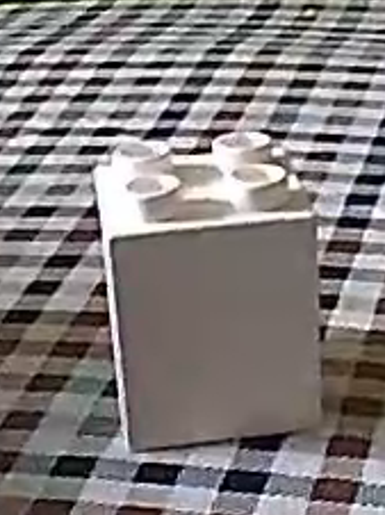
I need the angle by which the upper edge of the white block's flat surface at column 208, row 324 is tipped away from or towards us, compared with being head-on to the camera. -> 25° towards.
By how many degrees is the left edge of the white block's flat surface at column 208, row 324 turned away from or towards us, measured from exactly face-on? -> 8° towards.
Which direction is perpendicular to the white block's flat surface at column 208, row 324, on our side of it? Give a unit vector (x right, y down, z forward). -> x=0.12, y=0.37, z=-0.92
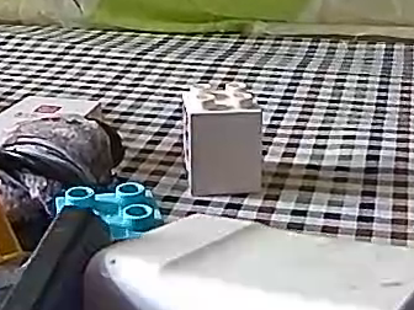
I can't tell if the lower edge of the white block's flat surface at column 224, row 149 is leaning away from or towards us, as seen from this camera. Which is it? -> Away.
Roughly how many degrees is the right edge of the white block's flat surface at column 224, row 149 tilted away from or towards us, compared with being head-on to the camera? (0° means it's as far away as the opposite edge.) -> 8° away.
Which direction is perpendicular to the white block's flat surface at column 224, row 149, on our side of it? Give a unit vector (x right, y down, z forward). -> x=0.11, y=0.34, z=-0.93
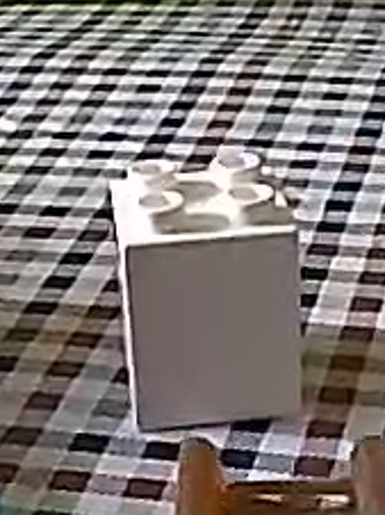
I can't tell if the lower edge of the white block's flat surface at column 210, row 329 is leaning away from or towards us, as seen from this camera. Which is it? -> Away.
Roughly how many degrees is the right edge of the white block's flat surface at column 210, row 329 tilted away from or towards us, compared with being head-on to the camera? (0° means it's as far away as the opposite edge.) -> 9° away.
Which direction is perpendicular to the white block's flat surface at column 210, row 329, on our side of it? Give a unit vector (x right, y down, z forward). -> x=0.13, y=0.38, z=-0.92
